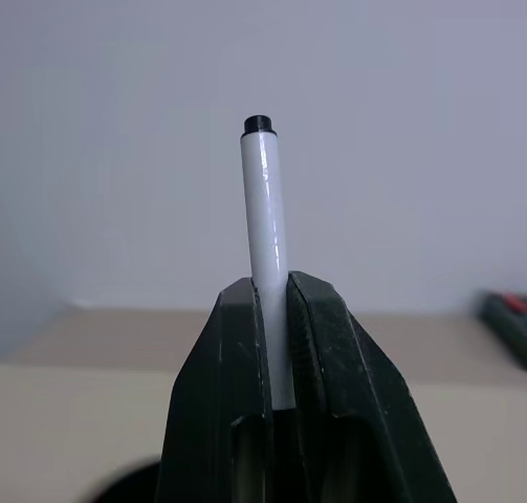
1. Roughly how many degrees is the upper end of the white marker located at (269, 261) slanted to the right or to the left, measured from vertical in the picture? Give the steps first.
Ends: upper (254, 116); lower (283, 409)
Result: To the left by 6 degrees
